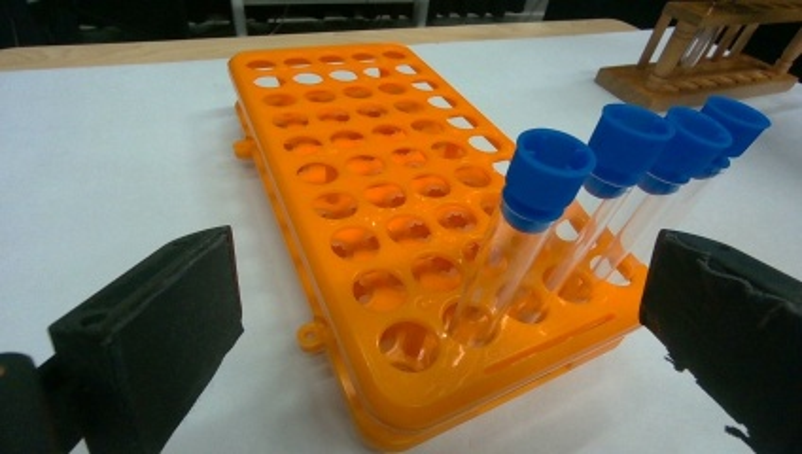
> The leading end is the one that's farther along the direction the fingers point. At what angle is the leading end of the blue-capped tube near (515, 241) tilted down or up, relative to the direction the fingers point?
57 deg down
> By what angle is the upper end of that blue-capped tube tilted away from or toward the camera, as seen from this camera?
52 deg toward
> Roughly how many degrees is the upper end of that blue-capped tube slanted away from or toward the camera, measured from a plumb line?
5 deg toward
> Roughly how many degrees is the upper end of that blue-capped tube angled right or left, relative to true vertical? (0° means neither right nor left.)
1 deg right
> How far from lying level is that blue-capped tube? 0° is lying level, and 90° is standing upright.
85 deg
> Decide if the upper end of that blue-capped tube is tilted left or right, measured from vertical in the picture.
right
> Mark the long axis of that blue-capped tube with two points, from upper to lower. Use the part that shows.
(567, 134) and (464, 344)
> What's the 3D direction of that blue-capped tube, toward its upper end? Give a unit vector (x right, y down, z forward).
(0.09, -0.64, -0.76)
